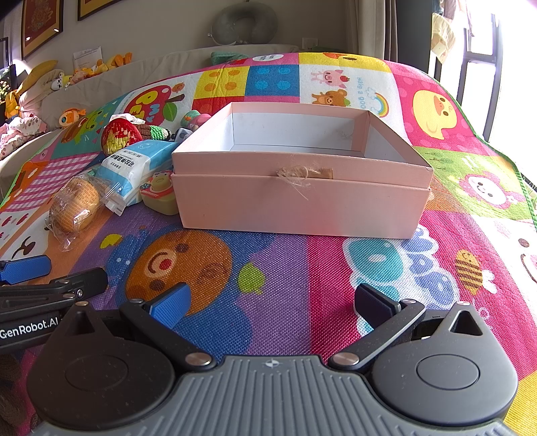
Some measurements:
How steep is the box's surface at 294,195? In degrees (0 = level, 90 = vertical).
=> 86°.
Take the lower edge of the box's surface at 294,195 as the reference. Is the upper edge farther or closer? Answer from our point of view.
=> Closer.
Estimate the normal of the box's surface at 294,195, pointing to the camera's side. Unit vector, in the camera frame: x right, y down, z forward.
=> [-0.08, 0.56, -0.82]
